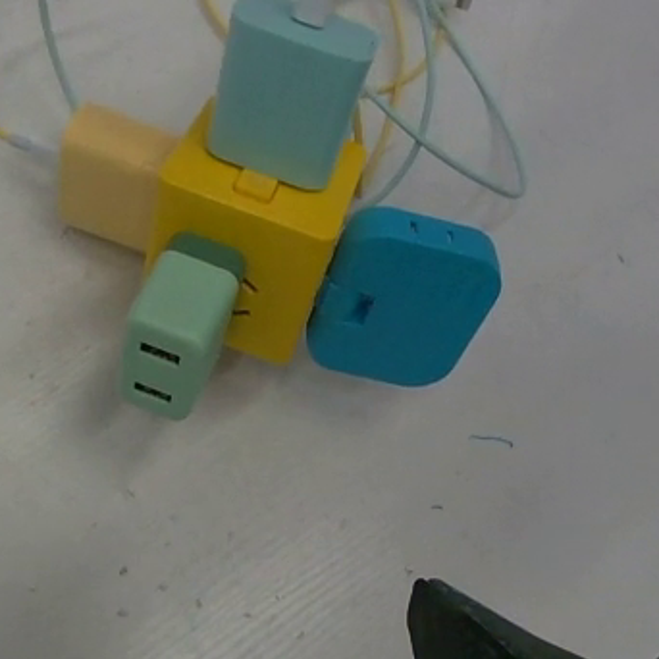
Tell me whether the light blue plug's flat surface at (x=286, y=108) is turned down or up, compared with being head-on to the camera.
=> down
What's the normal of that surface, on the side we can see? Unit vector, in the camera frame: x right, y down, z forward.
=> (-0.10, 0.59, -0.80)
